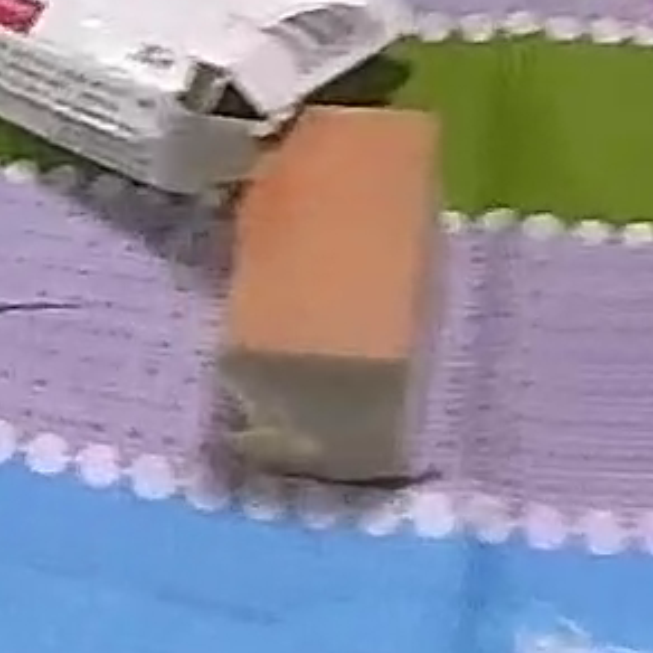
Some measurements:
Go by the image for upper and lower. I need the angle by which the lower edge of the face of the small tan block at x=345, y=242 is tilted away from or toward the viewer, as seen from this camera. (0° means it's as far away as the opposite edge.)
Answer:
toward by 37°
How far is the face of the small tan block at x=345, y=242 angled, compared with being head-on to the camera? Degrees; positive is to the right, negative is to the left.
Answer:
-3
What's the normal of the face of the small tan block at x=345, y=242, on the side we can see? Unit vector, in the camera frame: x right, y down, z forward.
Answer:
x=-0.05, y=-0.55, z=-0.84
